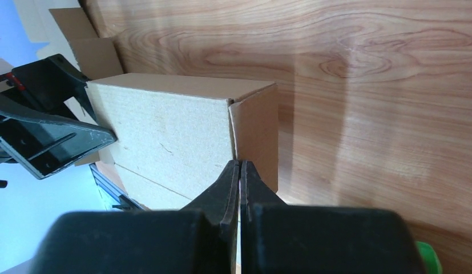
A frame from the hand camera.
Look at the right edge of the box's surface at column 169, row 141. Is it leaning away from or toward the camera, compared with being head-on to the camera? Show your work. Normal (right, down, forward): x=-0.60, y=0.38, z=-0.70
Result: toward
